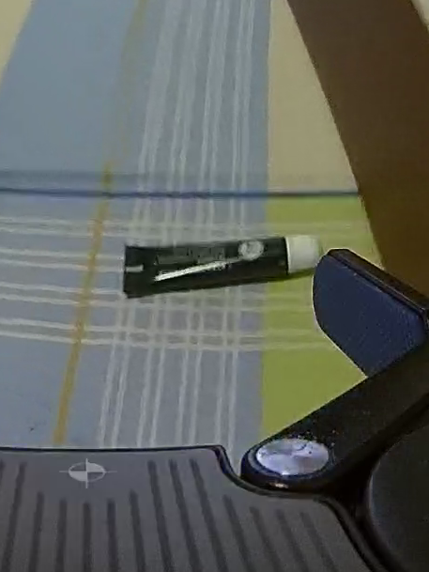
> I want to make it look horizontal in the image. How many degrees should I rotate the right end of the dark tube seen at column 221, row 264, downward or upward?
Turn it 6 deg downward
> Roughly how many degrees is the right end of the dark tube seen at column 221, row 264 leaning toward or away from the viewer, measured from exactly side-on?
3 deg toward the viewer
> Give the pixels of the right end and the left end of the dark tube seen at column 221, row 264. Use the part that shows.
column 321, row 253 and column 121, row 273
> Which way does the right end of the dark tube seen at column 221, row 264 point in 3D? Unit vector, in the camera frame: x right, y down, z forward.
x=0.99, y=-0.08, z=-0.07
